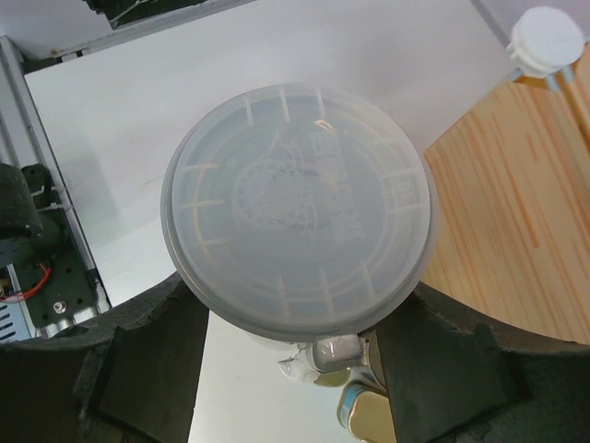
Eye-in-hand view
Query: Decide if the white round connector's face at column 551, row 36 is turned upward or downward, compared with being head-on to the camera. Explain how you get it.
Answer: Normal (right, down, forward): x=0.06, y=-0.26, z=-0.96
Result: Up
